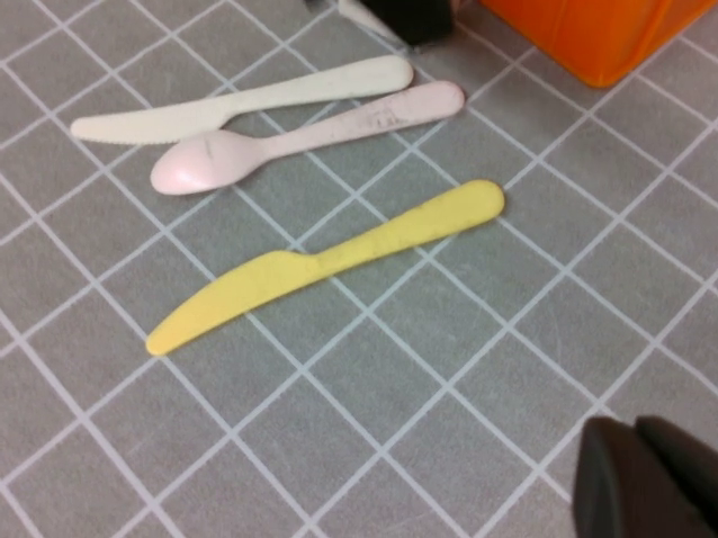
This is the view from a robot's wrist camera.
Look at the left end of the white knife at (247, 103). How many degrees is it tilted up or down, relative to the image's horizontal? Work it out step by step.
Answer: Ends: left (75, 143); right (411, 64)
Result: Down by 13°.
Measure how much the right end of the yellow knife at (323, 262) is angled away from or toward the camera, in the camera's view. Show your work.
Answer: Ends: right (503, 193); left (139, 332)
Axis, left to right (right, down, forward): (0.92, -0.36, 0.15)
Result: Away from the camera by 6°.
